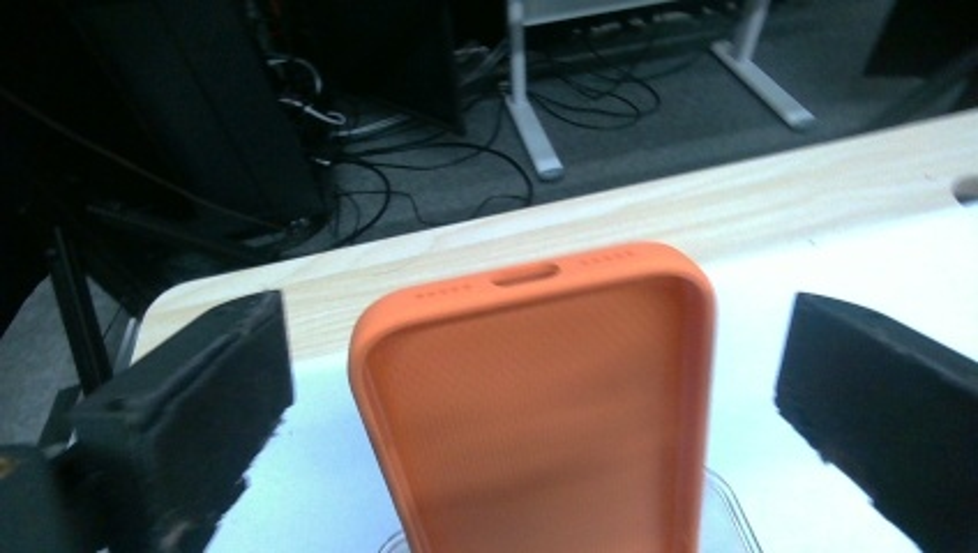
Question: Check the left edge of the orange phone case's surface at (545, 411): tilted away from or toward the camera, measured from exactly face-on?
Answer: toward

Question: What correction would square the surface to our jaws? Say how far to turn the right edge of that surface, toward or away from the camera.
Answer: turn it 6 degrees toward the camera

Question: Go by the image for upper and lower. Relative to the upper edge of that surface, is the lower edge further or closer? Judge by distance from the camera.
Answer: further

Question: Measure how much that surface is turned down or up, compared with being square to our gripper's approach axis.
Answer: 7 degrees down

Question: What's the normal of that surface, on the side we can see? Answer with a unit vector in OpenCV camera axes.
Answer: x=0.10, y=0.43, z=-0.89

